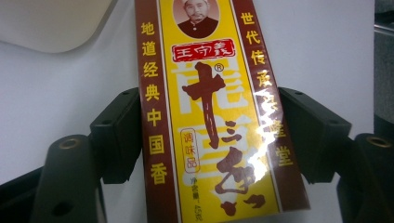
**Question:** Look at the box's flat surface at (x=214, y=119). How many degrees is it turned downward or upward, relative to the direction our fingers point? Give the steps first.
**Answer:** Normal (right, down, forward): x=0.00, y=-0.31, z=-0.95
Fingers: x=0.00, y=-0.30, z=0.95
Result: 35 degrees up

